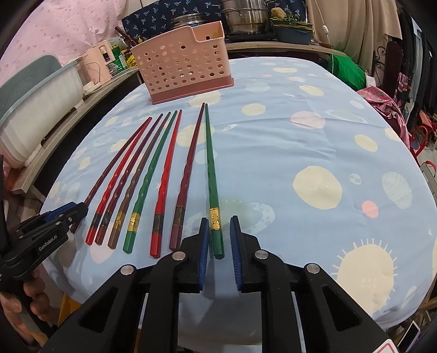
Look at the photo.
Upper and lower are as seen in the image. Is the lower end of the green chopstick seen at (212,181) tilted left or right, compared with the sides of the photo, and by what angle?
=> 5 degrees right.
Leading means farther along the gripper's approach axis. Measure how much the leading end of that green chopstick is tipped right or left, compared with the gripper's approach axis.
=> 6 degrees left.
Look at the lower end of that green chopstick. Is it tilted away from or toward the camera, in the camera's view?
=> Toward the camera.
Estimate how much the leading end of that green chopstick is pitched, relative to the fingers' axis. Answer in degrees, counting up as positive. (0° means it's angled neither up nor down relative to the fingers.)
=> 35
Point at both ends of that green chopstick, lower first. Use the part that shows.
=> (219,259) and (206,103)
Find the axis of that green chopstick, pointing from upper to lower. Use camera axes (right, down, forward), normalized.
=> [0.09, 0.74, -0.66]
